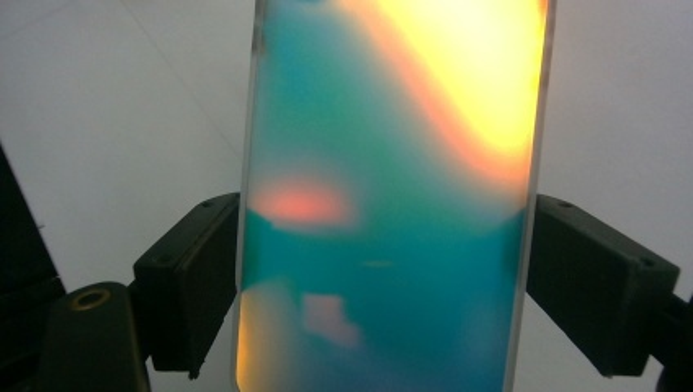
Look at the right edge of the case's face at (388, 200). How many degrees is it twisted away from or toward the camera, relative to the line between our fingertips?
2° toward.
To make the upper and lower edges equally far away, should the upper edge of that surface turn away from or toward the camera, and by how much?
Turn it 6° away from the camera.
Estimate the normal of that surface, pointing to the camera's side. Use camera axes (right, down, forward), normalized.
[-0.02, 0.09, -1.00]
